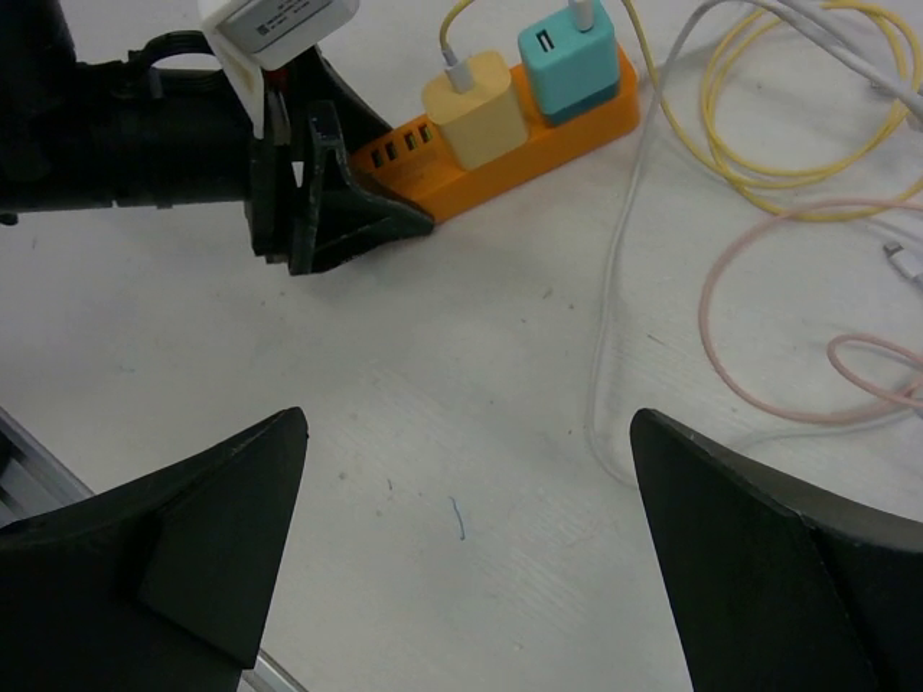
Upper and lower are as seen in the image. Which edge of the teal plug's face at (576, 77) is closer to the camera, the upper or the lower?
the upper edge

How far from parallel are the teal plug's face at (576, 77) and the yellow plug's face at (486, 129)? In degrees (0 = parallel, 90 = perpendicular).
4 deg

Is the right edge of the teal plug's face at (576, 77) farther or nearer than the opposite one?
farther

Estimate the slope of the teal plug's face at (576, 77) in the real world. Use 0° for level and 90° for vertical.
80 deg

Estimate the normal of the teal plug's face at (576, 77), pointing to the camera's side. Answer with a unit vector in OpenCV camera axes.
[0.26, 0.88, -0.40]

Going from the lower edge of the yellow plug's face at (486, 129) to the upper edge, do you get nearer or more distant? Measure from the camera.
nearer

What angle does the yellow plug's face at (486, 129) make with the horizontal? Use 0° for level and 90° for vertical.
83 deg

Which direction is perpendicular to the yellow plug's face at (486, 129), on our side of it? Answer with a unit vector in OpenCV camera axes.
[0.30, 0.88, -0.36]

